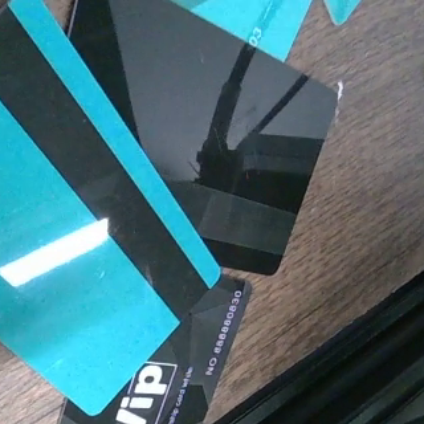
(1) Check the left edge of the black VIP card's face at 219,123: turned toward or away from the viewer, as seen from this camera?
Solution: Toward.
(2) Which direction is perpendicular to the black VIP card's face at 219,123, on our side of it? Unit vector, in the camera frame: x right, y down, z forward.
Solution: x=0.68, y=0.17, z=-0.72
